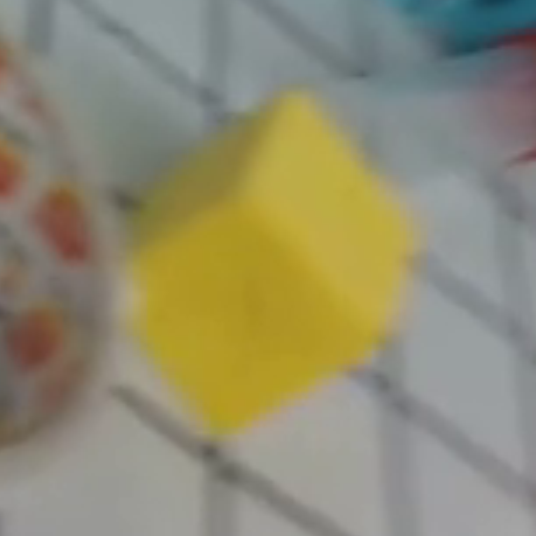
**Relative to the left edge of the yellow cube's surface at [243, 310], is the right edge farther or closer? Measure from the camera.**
Closer.

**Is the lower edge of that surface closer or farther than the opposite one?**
Farther.

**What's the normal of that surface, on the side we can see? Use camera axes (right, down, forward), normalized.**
(-0.24, 0.49, -0.84)

